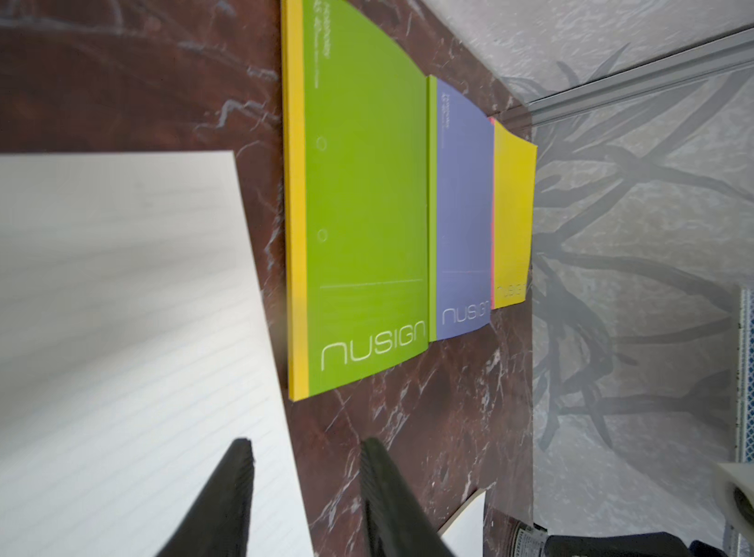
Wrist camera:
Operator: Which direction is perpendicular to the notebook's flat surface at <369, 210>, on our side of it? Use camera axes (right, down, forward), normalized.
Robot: x=0.82, y=0.00, z=-0.58
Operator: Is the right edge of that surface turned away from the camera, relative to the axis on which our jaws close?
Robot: Yes.
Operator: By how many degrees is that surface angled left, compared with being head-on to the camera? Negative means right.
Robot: -54
